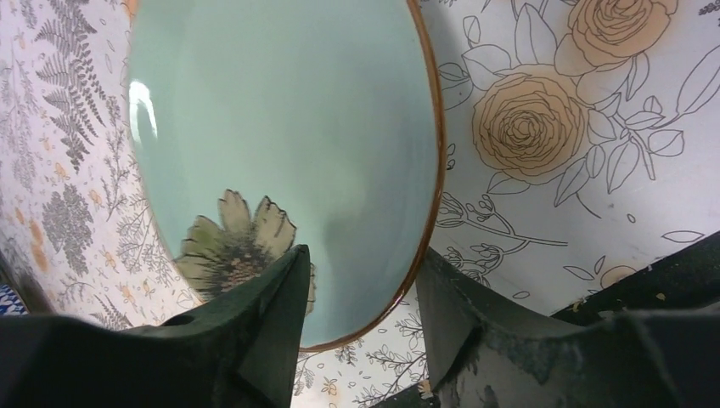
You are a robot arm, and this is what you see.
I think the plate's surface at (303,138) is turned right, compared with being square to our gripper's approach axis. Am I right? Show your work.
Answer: Normal (right, down, forward): [-0.48, 0.26, -0.84]
Fingers: [0.01, -0.76, 0.65]
Result: no
